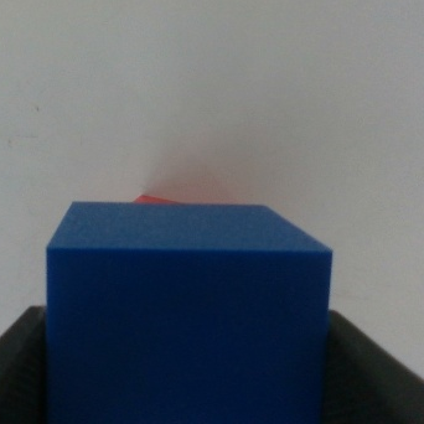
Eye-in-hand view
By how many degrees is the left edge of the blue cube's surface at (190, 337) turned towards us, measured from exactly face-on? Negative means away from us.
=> 7
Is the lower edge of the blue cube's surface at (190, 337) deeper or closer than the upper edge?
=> Deeper
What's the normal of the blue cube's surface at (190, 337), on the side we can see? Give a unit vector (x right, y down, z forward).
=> [0.15, 0.13, -0.98]
